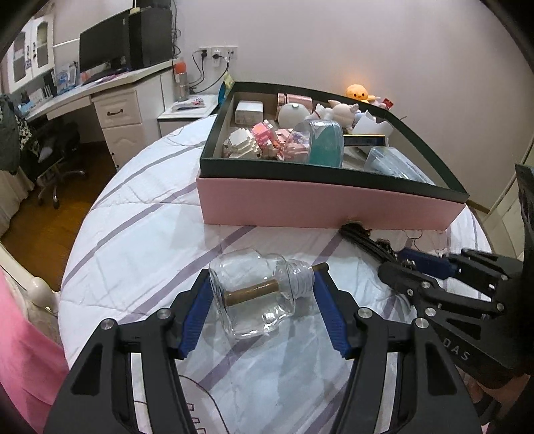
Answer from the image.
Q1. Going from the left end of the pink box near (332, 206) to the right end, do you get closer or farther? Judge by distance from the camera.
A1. Farther.

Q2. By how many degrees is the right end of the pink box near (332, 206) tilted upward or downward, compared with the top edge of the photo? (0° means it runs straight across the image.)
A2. 4° downward.

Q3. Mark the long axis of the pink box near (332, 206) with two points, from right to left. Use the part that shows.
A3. (464, 218) and (195, 200)

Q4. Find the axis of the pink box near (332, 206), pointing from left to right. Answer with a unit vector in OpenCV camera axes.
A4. (0.99, 0.04, 0.10)

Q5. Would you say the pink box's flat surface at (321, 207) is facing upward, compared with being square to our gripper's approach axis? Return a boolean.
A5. False

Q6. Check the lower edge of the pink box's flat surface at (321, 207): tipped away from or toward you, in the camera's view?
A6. Away from me.

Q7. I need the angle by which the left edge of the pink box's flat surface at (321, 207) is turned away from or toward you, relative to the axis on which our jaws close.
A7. 1° toward me.

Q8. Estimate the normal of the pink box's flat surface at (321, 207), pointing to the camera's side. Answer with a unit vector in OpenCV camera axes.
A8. (0.04, 0.74, -0.67)

